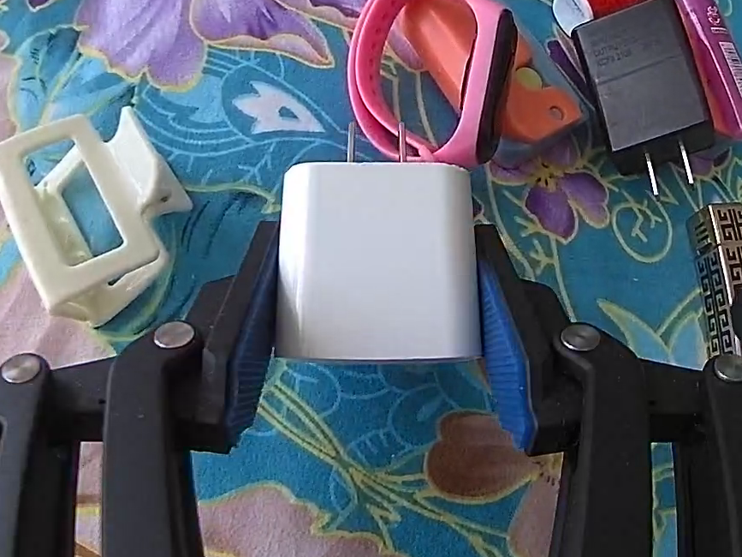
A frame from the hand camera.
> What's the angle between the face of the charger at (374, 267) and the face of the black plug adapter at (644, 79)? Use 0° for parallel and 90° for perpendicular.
34 deg
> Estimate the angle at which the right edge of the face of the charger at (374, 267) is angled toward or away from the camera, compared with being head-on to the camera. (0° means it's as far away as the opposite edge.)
0 deg
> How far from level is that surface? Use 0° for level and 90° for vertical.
7 deg
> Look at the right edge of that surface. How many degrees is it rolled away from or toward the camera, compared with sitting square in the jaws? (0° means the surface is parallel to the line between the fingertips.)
toward the camera by 1 deg
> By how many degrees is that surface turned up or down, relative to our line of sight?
up by 9 deg
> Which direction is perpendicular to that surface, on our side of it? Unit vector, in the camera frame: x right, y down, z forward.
[0.00, -0.14, -0.99]
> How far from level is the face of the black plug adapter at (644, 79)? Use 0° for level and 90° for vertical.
40 deg
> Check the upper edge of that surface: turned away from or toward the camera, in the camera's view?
away from the camera
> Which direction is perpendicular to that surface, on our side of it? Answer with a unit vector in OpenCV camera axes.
[-0.55, -0.13, -0.82]
